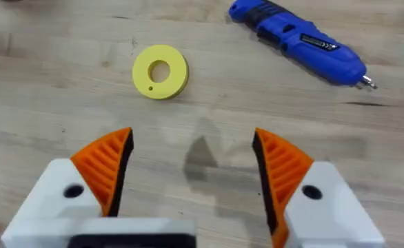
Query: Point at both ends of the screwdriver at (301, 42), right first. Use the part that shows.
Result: (376, 88) and (234, 0)
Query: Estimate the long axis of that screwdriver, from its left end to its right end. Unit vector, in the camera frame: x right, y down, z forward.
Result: x=0.77, y=0.62, z=-0.18
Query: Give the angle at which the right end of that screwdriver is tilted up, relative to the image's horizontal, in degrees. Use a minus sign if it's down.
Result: -32
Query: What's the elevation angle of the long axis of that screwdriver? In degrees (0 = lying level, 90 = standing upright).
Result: 2 degrees
